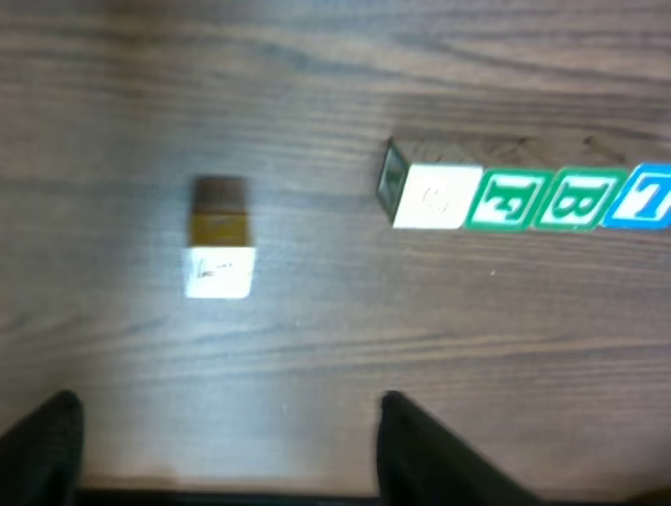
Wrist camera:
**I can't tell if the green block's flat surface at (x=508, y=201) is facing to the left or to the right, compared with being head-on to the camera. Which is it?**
Right.

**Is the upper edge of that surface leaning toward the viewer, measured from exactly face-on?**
Yes.

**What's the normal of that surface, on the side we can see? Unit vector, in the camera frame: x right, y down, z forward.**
[0.19, 0.58, -0.79]

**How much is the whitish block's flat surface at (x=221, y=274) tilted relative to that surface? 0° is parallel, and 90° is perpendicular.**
3 degrees.

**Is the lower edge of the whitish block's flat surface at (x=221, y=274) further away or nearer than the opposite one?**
Further away.

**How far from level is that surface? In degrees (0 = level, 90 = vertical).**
2 degrees.

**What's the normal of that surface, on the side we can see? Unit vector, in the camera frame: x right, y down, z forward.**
[0.20, 0.61, -0.76]

